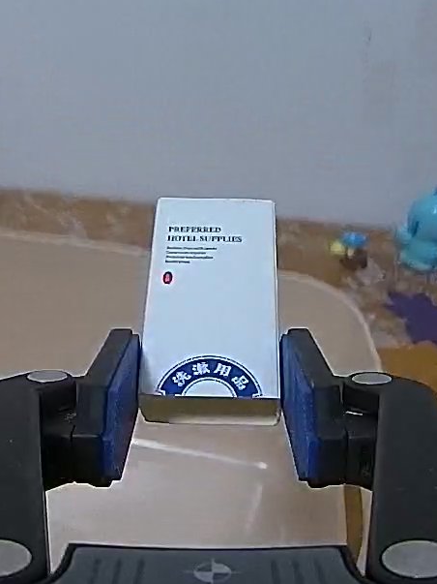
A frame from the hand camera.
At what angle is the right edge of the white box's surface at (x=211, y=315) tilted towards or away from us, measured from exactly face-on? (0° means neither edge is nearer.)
1° towards us
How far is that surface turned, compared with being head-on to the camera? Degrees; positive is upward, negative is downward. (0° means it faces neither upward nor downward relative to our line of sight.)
32
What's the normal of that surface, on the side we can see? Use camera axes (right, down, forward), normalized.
(0.00, -0.55, -0.83)
